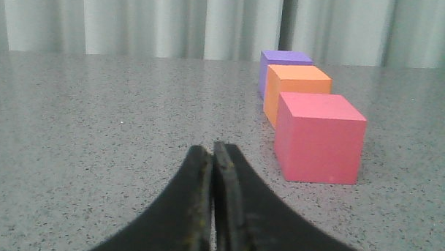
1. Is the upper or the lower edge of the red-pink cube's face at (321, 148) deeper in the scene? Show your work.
Normal (right, down, forward): [0.01, 0.41, -0.91]
Result: lower
